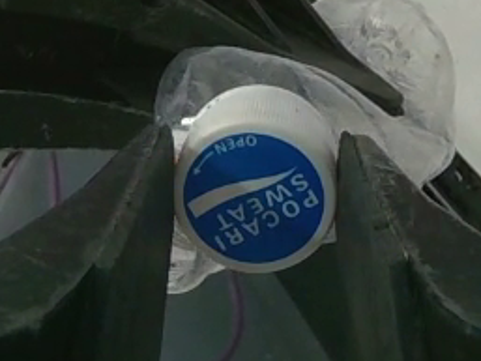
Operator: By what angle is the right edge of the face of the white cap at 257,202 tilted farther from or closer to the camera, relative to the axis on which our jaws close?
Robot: 2° closer to the camera
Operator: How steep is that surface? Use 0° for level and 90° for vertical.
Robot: 53°
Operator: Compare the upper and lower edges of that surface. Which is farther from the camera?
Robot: the lower edge
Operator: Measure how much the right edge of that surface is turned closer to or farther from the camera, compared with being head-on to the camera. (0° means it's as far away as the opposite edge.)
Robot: 4° closer to the camera
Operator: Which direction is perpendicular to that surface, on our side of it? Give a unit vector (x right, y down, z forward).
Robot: (-0.07, 0.49, -0.87)
